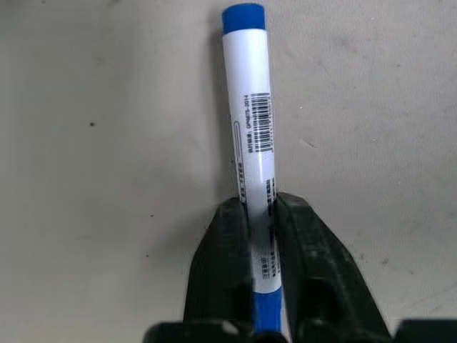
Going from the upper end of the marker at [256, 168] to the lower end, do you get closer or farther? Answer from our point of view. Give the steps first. Ends: lower [271, 331]; upper [240, 4]
Axis, upper to lower (right, down, forward): x=0.11, y=0.97, z=0.22
Result: Farther
